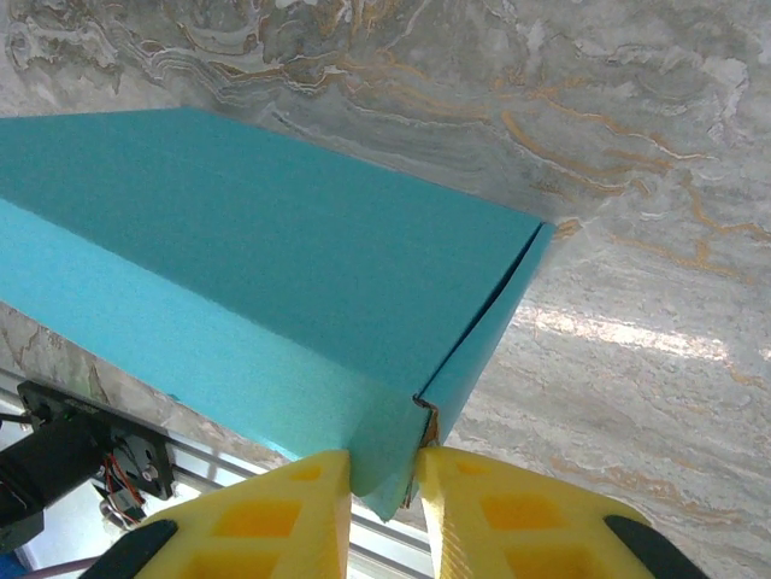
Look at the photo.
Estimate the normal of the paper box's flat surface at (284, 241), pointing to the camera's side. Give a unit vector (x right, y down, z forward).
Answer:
(0.18, -0.86, -0.48)
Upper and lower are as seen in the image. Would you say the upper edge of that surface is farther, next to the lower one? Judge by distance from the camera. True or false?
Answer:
True.
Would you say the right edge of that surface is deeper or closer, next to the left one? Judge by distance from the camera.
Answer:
Deeper.
